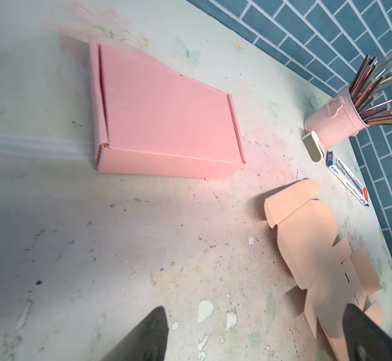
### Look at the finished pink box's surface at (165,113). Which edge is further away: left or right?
The right edge.

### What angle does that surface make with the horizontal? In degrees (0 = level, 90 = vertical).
1 degree.

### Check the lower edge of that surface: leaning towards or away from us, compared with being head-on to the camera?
Towards us.

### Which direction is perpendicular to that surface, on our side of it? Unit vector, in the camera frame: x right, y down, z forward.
[0.43, -0.37, -0.82]

